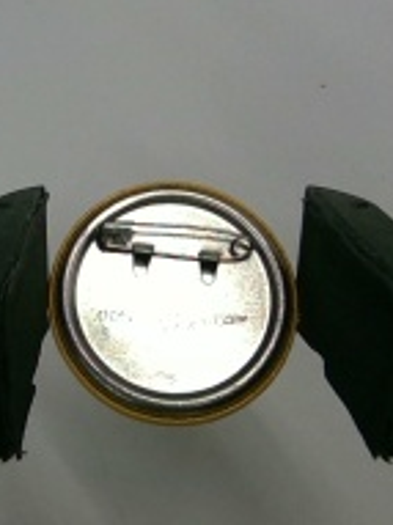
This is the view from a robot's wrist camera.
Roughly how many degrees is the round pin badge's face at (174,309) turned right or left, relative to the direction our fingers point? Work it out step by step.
Normal (right, down, forward): (0.10, -0.30, -0.95)
Fingers: (-0.12, -0.41, 0.90)
Result: 2 deg left
